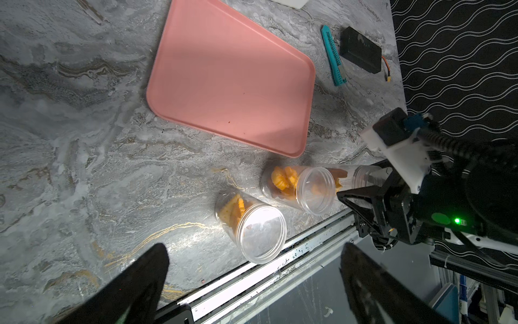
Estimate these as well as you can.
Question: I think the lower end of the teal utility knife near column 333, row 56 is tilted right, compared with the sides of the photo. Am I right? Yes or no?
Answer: yes

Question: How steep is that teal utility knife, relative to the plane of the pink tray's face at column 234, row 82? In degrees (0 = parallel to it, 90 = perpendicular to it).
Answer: 3°

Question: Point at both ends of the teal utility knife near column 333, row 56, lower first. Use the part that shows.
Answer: column 342, row 84 and column 323, row 25

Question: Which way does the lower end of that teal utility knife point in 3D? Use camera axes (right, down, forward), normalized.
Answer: x=0.34, y=0.94, z=0.10

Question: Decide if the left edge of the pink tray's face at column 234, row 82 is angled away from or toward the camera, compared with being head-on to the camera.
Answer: toward the camera

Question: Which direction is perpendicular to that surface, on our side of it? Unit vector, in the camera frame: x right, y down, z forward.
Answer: x=0.47, y=-0.02, z=-0.88

